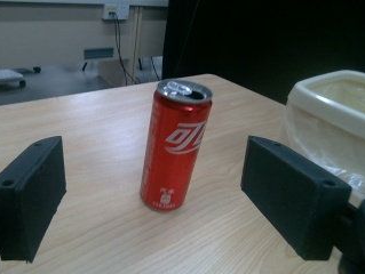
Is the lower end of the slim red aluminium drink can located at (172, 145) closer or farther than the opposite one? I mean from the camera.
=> farther
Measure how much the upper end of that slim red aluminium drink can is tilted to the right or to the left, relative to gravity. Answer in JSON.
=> {"direction": "left", "degrees": 2}
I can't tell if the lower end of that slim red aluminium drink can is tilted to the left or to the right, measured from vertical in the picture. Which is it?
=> left
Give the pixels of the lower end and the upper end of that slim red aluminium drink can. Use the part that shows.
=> (159, 211) and (185, 80)
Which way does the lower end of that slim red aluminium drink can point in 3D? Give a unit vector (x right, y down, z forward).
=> (-0.18, 0.86, 0.49)
